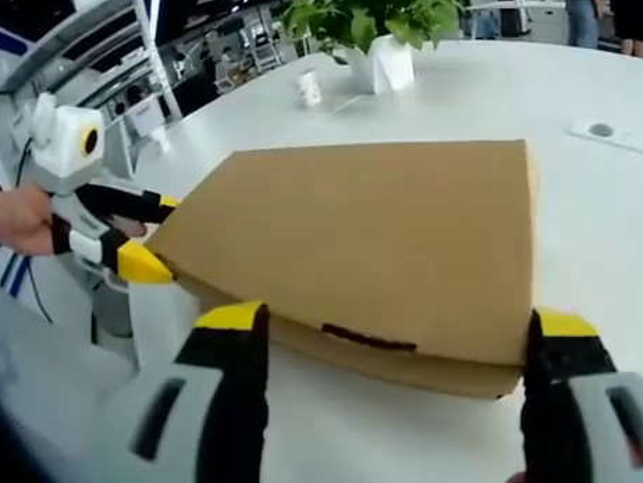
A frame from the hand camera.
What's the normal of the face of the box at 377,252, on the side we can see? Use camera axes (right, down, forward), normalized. [-0.36, -0.67, -0.65]
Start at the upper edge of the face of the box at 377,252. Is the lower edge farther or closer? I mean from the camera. closer
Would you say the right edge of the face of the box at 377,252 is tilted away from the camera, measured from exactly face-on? no
